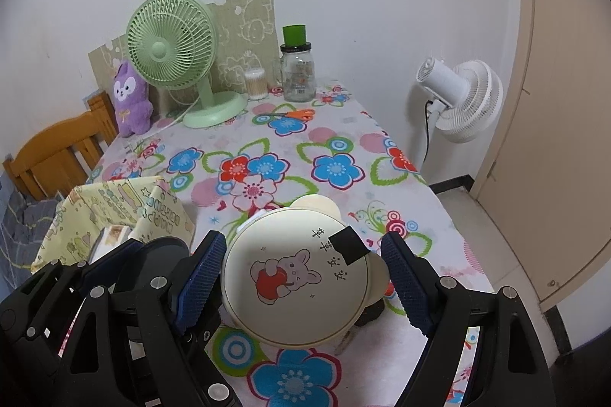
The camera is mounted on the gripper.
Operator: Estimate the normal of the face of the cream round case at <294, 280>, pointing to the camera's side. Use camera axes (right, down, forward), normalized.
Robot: x=-0.07, y=-0.48, z=-0.88
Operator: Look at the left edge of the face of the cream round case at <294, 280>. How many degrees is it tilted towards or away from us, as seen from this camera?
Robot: away by 6°
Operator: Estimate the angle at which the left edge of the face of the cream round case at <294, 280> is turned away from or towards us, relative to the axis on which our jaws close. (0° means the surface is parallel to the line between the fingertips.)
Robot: away by 5°
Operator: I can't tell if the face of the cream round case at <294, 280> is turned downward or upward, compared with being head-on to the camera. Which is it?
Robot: up
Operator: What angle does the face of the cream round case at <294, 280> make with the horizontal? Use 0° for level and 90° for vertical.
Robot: 12°
